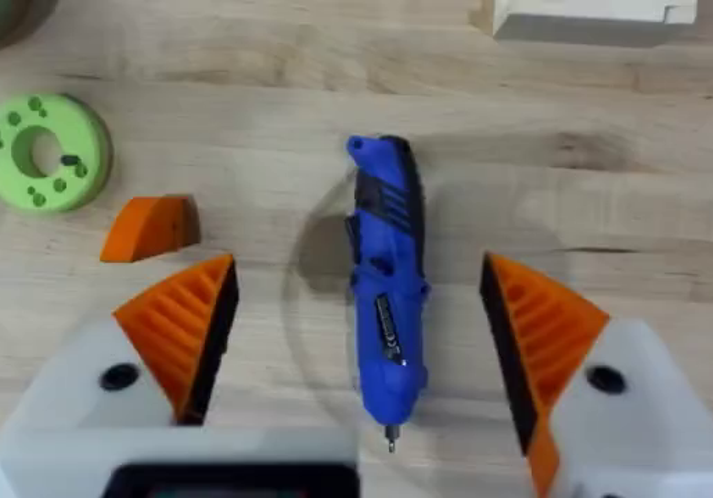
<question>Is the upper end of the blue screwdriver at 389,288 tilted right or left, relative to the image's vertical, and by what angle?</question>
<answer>left by 1 deg</answer>
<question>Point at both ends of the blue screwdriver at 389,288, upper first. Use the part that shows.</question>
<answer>387,135 and 391,451</answer>
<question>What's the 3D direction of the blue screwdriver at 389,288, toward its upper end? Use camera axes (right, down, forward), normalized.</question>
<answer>(-0.02, -1.00, -0.04)</answer>
